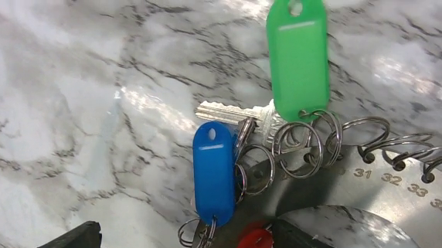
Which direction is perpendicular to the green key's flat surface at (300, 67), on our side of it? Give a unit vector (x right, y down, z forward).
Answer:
[-0.17, 0.14, -0.98]
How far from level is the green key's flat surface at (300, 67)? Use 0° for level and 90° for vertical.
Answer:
7 degrees
